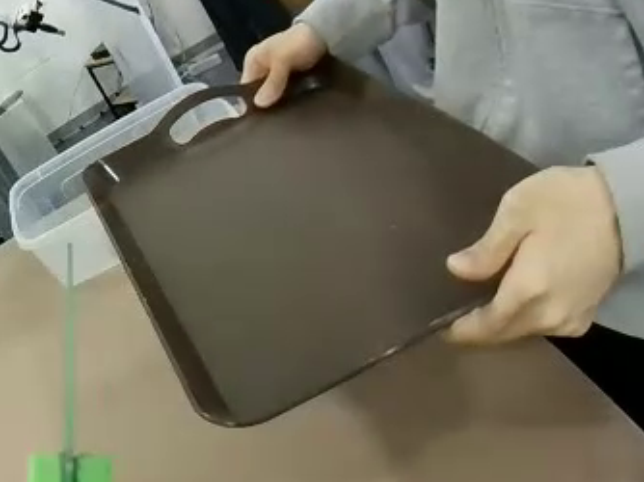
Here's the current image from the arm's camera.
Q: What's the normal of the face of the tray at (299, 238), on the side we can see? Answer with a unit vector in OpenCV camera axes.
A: (-0.25, -0.76, -0.60)
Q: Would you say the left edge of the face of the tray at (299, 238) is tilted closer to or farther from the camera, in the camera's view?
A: Farther
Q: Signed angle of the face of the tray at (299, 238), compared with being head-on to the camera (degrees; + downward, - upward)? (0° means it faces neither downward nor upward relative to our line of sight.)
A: -52
